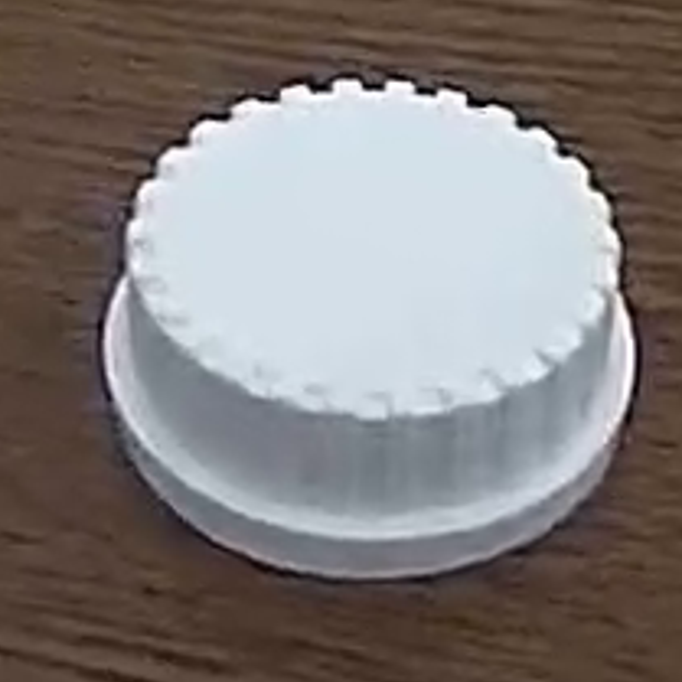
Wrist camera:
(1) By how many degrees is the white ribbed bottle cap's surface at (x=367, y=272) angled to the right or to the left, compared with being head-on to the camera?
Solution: 3° right
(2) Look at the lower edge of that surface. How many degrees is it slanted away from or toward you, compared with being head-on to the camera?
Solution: 43° toward
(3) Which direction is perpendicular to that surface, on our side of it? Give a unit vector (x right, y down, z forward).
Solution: (0.03, -0.67, -0.74)
